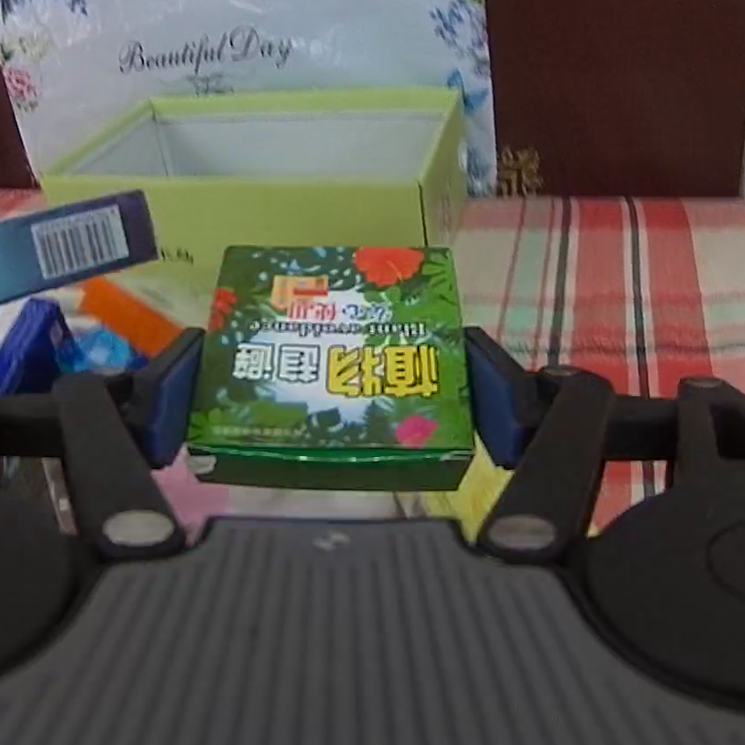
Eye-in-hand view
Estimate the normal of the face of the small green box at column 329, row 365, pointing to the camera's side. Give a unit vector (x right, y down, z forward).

(0.02, -0.53, -0.85)

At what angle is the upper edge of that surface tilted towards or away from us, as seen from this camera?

Away from us by 33°.

